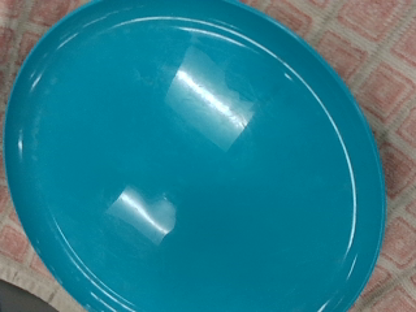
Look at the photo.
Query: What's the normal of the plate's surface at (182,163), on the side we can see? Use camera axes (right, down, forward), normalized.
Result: [-0.32, 0.31, -0.89]
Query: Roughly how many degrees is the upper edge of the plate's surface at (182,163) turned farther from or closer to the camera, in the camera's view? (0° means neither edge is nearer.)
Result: 21° closer
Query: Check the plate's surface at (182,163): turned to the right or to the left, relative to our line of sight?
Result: Left
